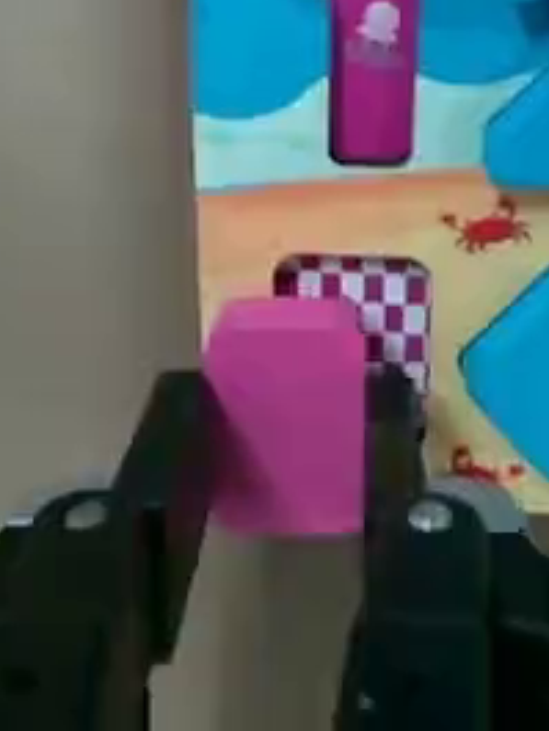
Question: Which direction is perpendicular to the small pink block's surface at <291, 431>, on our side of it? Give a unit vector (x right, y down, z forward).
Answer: (-0.07, 0.39, -0.92)

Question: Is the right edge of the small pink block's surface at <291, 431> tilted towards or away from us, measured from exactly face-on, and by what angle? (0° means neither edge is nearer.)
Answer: 4 degrees towards us.

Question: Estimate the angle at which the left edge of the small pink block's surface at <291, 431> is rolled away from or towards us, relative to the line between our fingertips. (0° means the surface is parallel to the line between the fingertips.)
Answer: 0 degrees.

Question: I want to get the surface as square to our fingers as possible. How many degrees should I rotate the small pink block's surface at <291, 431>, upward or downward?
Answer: Turn it 1 degree upward.

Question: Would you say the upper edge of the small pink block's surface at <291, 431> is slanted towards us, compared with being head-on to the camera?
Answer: Yes.

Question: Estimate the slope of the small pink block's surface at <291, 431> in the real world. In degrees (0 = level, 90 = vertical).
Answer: 8 degrees.

